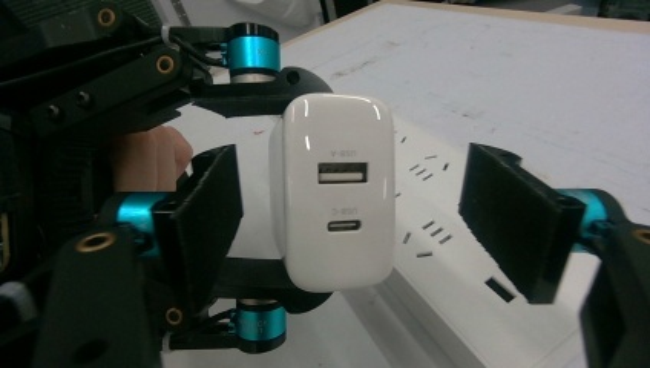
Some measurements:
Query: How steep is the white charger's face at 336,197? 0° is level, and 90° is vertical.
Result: 56°.
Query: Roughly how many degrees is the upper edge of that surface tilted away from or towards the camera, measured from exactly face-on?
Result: Towards by 6°.
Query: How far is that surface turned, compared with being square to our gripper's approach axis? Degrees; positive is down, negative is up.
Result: -14
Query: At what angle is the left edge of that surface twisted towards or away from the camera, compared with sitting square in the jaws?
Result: Towards by 6°.
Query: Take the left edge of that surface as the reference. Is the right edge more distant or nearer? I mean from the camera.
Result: More distant.
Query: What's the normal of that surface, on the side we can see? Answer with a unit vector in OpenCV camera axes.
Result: [0.11, 0.07, -0.99]
